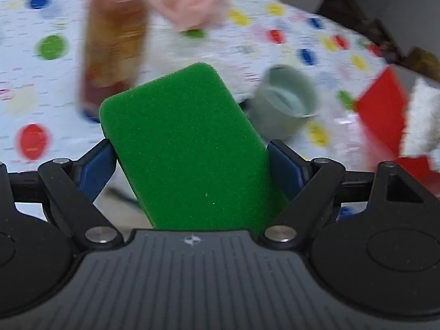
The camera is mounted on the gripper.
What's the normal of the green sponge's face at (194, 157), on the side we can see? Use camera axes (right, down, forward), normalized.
x=0.19, y=-0.23, z=-0.96
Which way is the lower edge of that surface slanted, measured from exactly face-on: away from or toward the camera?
Toward
